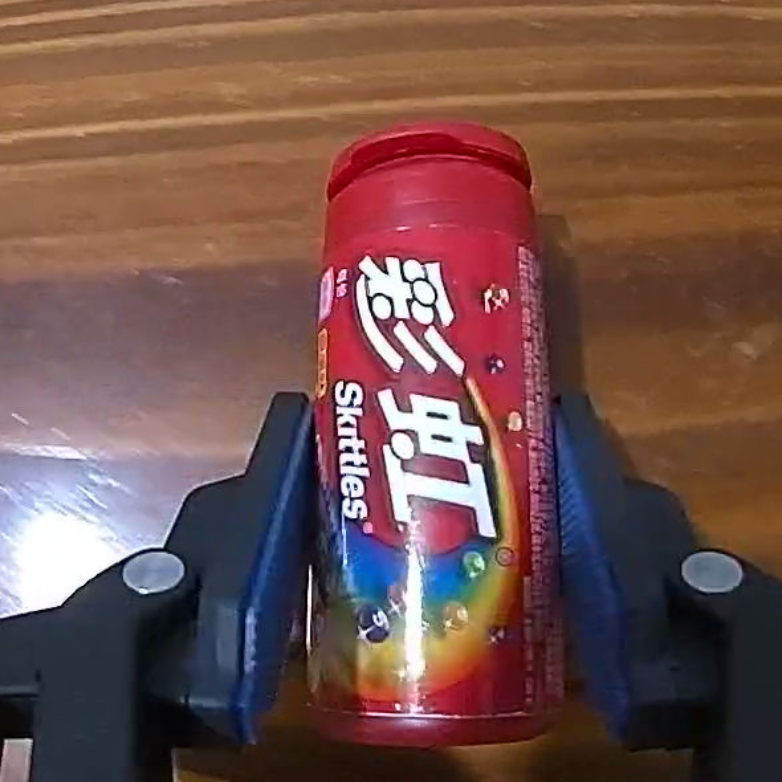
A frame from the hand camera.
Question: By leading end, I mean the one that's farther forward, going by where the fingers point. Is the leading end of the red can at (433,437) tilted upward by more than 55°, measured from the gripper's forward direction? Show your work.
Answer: Ends: upper (424,125); lower (442,745)
Axis, lower to upper (right, down, forward): (-0.01, -0.96, 0.27)
Fingers: (0.02, -0.47, 0.88)
Result: no

